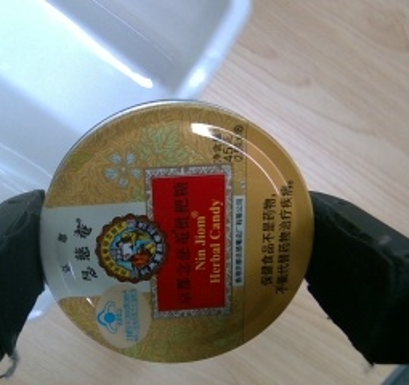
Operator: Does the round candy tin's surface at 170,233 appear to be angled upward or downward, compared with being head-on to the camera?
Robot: Downward
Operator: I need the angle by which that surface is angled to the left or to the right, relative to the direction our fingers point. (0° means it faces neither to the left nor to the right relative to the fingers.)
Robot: 1 degree to the right
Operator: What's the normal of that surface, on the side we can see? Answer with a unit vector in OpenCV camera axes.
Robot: x=0.19, y=0.17, z=-0.97
